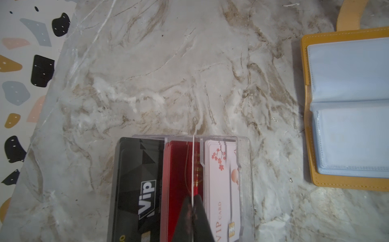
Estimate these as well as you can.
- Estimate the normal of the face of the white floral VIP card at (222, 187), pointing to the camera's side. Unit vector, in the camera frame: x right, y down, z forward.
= [0.57, -0.16, -0.81]
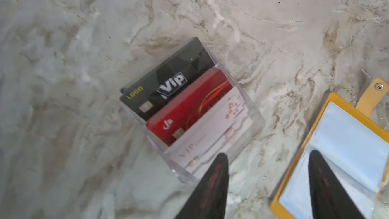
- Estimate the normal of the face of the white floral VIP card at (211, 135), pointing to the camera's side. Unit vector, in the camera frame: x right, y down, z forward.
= [0.24, 0.37, -0.90]
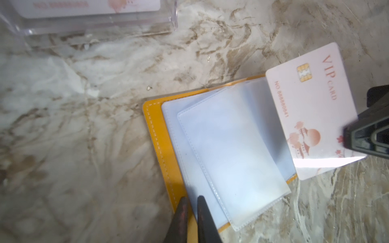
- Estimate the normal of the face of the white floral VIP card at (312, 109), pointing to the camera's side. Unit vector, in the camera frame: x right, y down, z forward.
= [-0.04, 0.03, -1.00]
